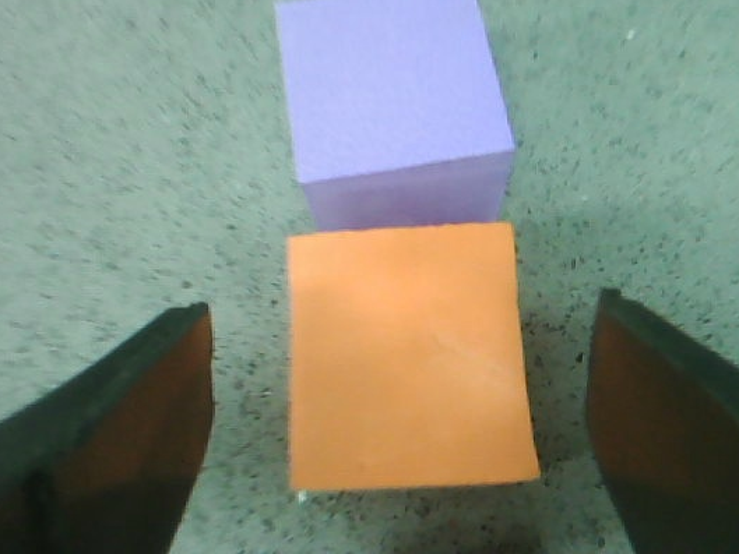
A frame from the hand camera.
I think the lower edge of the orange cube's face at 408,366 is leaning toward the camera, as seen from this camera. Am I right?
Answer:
Yes
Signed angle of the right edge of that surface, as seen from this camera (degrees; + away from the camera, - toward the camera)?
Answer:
-3
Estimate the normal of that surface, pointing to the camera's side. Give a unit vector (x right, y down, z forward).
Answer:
[-0.10, -0.31, -0.95]
